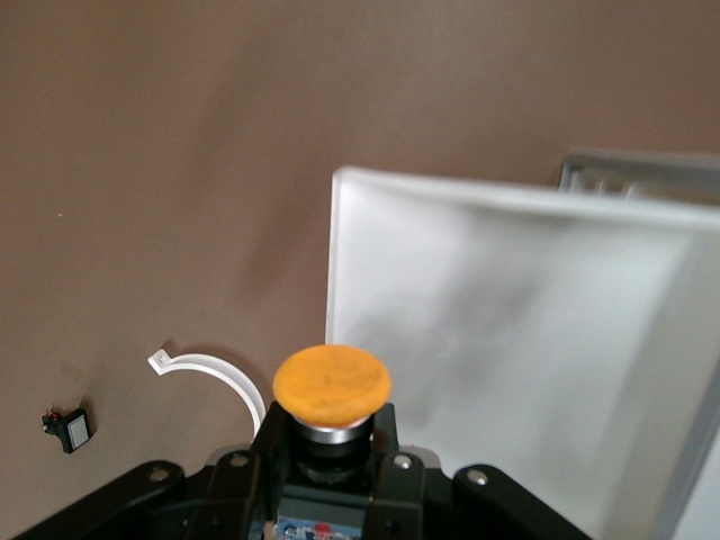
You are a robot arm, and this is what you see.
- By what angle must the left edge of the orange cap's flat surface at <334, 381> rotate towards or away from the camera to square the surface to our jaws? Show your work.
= Normal (right, down, forward): x=0.07, y=-0.89, z=-0.44
Line between the fingertips: x=1.00, y=-0.01, z=0.00
Result: turn it away from the camera by 5°
